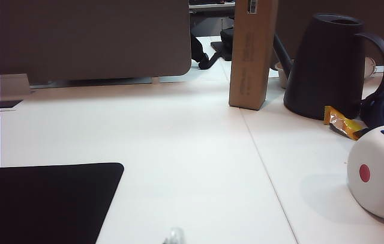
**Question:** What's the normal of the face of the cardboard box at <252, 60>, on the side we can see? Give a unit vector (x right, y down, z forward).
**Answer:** [-0.42, 0.46, -0.78]

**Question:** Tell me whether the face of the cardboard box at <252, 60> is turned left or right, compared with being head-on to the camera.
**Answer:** Left

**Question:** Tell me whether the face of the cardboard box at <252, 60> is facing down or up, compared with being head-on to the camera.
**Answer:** Down

